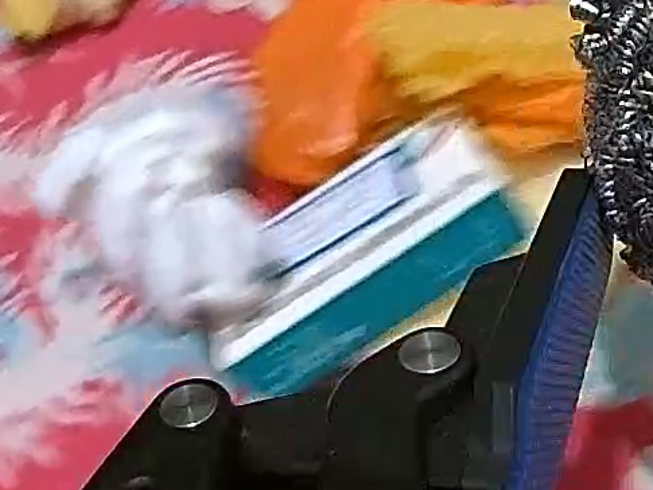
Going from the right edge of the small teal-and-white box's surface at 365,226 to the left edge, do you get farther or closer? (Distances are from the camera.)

Farther.

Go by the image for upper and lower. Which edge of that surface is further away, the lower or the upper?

The upper edge.

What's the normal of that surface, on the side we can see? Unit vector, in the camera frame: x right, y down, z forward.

(-0.56, -0.65, -0.51)

